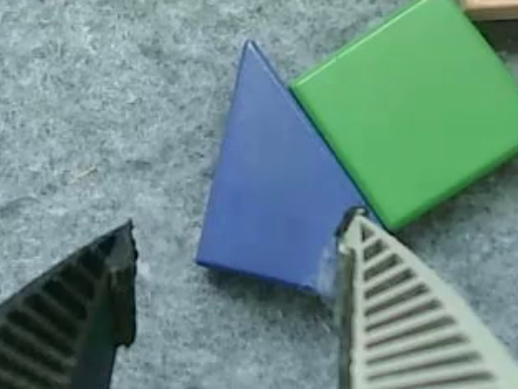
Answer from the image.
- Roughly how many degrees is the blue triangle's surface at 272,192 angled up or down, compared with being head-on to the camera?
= 4 degrees up
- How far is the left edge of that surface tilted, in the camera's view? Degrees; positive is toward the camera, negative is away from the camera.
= -7
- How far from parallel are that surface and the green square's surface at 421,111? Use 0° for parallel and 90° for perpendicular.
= 3 degrees
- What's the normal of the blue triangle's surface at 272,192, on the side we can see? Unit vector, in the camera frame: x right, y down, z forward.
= (-0.15, -0.07, -0.99)
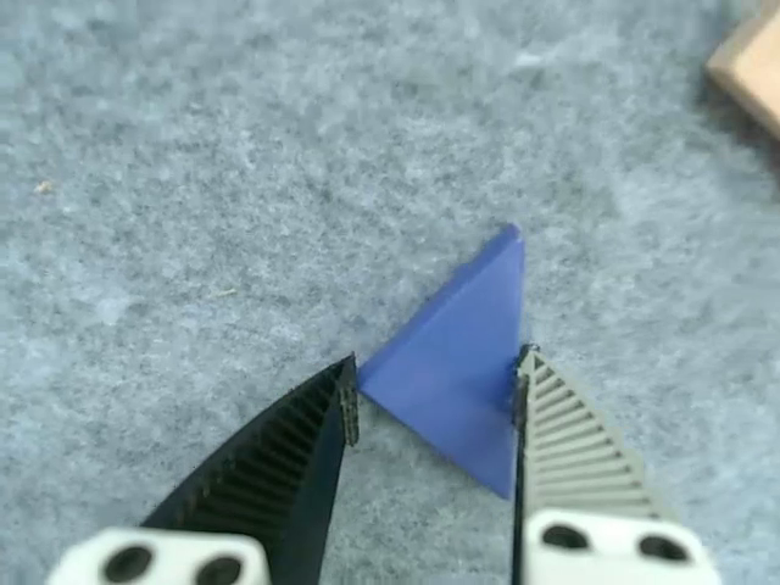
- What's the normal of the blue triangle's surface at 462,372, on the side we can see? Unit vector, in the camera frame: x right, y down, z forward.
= (0.05, 0.38, -0.92)
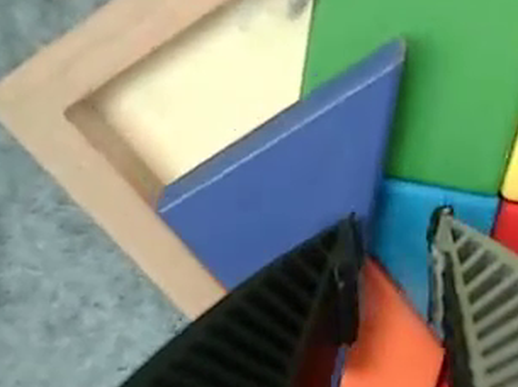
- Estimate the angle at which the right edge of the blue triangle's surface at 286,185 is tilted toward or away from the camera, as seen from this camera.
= 16 degrees toward the camera
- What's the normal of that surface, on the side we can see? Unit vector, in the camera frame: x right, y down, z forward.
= (-0.25, 0.59, -0.77)
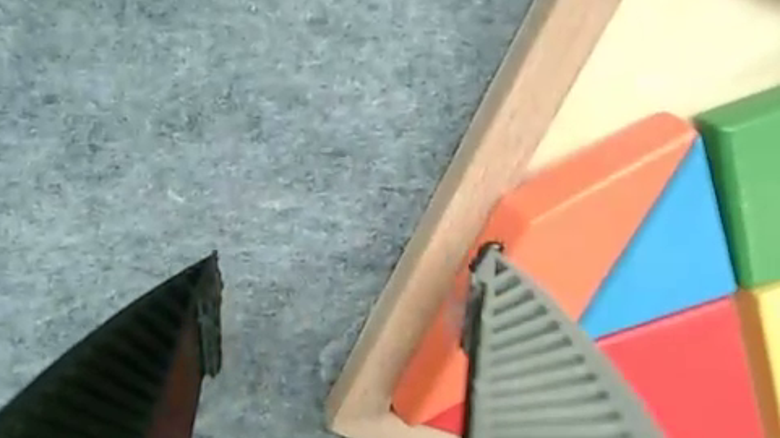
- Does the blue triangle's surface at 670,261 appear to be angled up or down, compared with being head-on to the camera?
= Down
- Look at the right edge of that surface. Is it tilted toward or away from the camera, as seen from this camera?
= Away from the camera
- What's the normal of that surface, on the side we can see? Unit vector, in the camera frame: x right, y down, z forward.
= (0.10, 0.39, -0.92)
